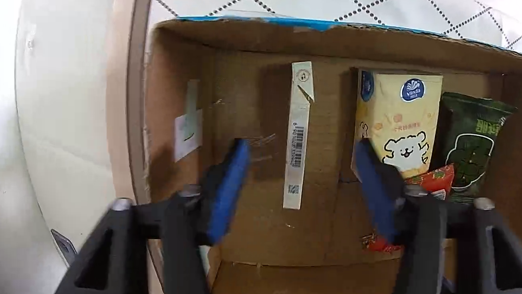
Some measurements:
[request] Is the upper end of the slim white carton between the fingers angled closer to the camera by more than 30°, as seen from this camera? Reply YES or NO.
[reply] NO
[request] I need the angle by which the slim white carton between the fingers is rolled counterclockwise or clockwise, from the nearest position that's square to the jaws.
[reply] CW by 4°
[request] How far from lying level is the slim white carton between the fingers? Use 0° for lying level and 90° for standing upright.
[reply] 1°
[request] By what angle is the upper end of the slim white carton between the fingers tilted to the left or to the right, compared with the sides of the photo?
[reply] Right by 4°
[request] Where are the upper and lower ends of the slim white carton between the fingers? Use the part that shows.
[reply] (303, 60) and (291, 209)
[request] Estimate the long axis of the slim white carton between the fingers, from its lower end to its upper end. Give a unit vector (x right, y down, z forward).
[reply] [0.04, -0.93, -0.38]
